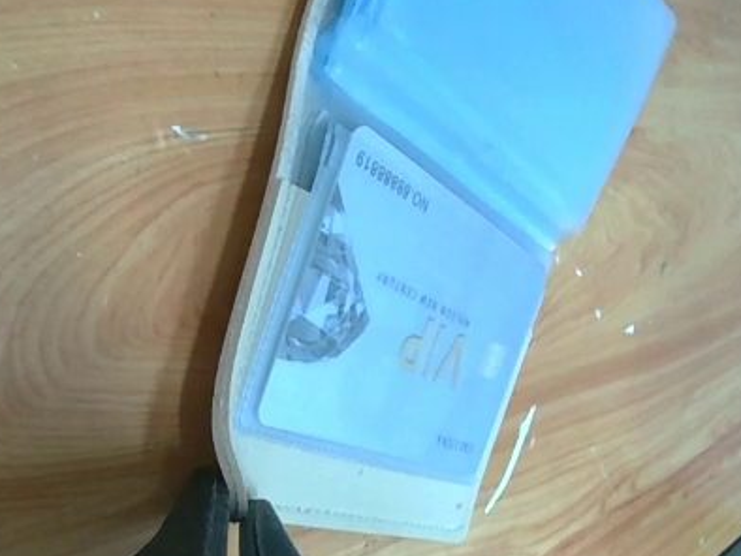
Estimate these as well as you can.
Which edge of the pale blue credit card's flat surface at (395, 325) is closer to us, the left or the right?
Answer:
Left
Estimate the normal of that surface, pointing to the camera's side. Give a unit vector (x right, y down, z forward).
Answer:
x=0.75, y=0.15, z=-0.64
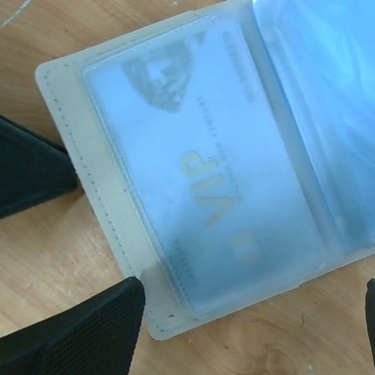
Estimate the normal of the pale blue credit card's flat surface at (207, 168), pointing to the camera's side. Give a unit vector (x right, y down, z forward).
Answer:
x=-0.11, y=-0.01, z=-0.99
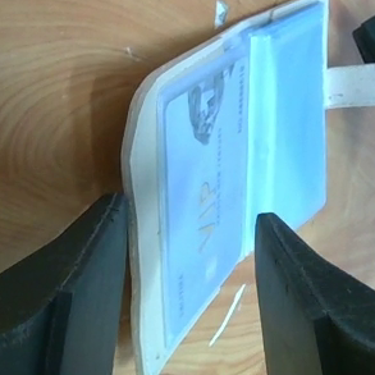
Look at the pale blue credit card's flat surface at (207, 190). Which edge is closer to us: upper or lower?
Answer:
Upper
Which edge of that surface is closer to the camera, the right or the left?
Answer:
Left
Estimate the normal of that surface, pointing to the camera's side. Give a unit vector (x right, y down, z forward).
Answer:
x=0.84, y=0.22, z=-0.50
